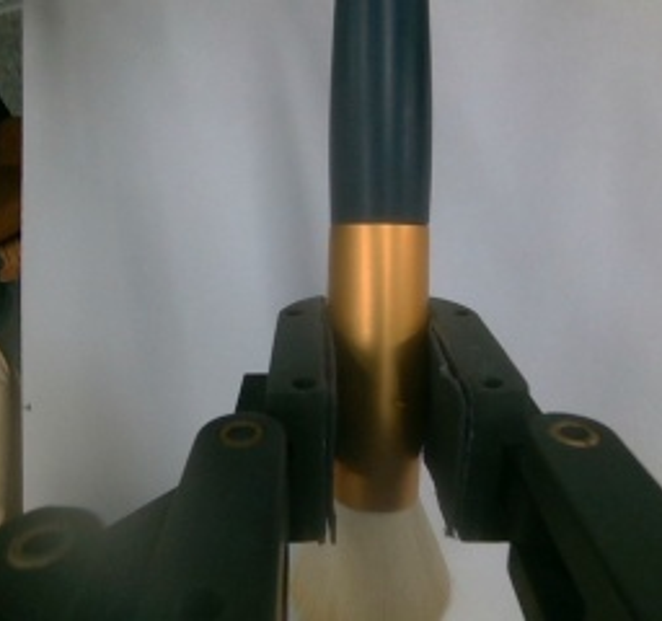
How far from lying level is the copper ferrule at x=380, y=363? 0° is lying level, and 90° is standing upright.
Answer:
30 degrees
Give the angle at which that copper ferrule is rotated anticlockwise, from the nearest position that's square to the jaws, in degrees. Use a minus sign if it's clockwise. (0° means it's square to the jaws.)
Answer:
0
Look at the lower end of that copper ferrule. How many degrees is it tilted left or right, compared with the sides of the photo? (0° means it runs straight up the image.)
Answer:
1 degree left
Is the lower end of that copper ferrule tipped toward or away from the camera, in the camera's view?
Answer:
Away
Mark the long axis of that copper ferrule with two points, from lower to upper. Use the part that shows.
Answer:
x=376, y=510 and x=383, y=223
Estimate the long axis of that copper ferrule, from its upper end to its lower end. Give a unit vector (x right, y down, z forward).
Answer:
[0.00, 0.98, 0.22]
